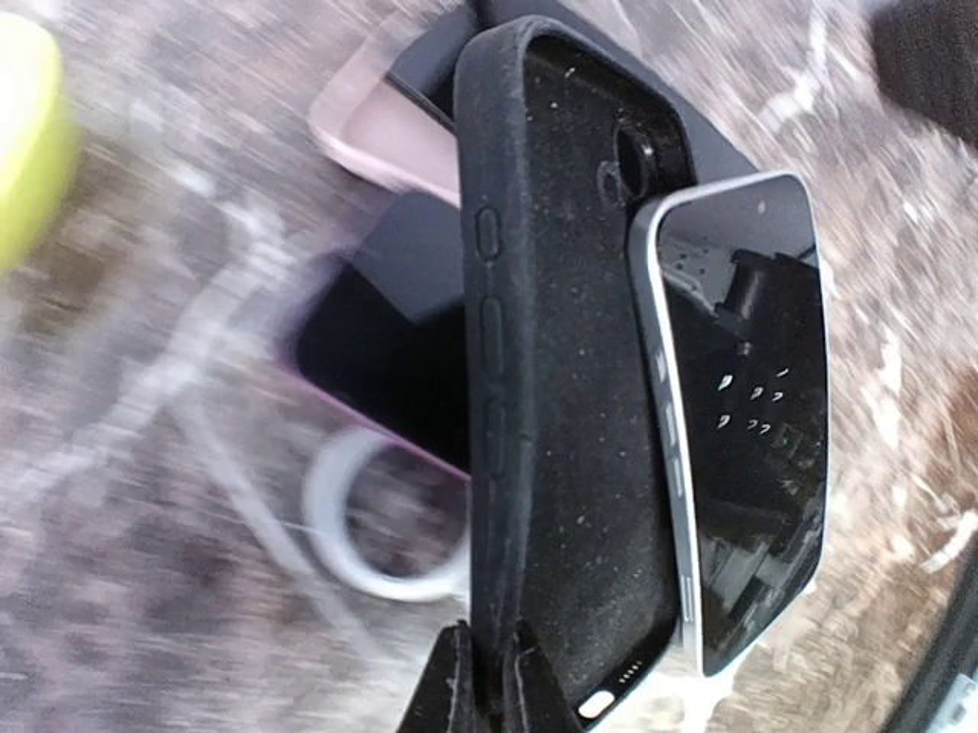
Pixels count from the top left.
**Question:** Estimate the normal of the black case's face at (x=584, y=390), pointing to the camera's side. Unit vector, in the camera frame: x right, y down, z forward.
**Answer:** (0.61, 0.09, -0.78)

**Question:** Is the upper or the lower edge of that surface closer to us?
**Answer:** upper

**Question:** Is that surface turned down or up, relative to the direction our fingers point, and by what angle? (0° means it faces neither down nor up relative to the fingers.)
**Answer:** 16° up

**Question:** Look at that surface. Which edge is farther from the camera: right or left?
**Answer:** right

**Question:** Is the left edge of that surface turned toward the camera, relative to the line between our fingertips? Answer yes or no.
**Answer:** yes

